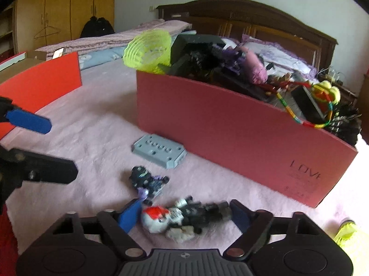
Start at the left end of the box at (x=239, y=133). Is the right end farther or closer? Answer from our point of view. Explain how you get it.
Ends: right (x=341, y=189); left (x=129, y=92)
Axis, left to right (right, down, forward): x=0.84, y=0.39, z=-0.38
Result: Closer.

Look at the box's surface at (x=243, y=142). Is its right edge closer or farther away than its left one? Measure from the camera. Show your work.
Normal (right, down, forward): x=-0.53, y=0.45, z=-0.72
Result: Closer.

